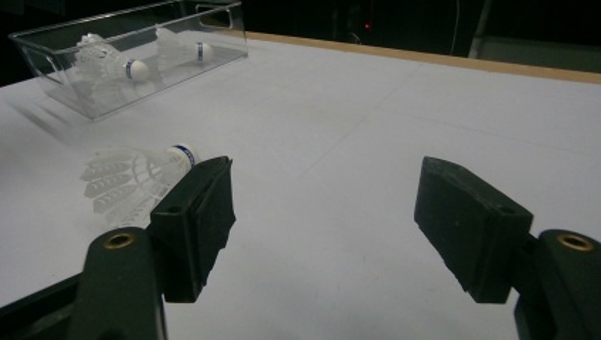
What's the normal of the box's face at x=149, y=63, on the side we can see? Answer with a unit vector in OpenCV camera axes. x=0.78, y=0.46, z=-0.42
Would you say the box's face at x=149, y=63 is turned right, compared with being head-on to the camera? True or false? true
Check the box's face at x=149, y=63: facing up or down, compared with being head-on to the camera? down
